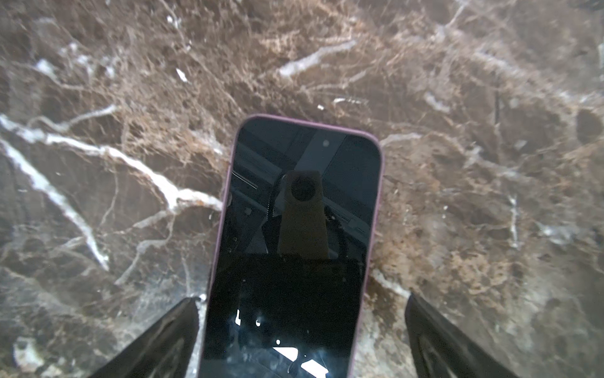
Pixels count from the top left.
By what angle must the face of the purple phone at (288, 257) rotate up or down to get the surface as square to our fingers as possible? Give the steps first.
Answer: Normal (right, down, forward): (0.00, -0.01, -1.00)
Fingers: (-0.01, -0.46, 0.89)
Result: turn it down by 28°
